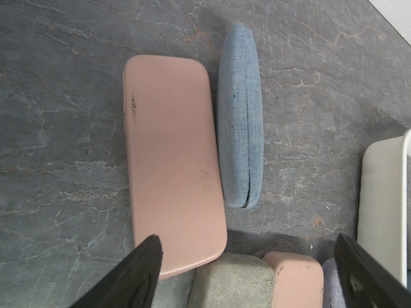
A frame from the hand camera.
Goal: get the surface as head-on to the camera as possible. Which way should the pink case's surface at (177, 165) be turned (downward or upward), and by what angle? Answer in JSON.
{"turn": "down", "degrees": 1}
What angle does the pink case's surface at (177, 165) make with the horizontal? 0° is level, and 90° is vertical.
2 deg
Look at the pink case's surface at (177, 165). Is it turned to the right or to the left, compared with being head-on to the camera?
Right
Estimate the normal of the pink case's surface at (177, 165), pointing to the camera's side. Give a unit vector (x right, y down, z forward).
[0.27, -0.07, -0.96]
